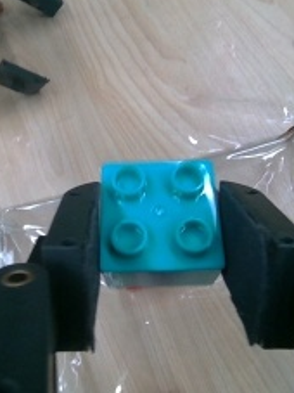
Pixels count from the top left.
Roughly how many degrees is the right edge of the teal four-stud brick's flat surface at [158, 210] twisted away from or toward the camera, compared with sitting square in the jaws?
toward the camera by 2 deg

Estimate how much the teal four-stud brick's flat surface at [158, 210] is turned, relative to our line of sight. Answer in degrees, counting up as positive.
21

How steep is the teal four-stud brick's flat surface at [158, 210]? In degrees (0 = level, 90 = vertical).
7 deg

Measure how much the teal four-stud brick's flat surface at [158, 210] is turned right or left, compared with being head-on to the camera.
right by 2 deg

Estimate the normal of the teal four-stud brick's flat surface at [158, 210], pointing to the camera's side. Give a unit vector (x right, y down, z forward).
(0.01, -0.40, -0.92)

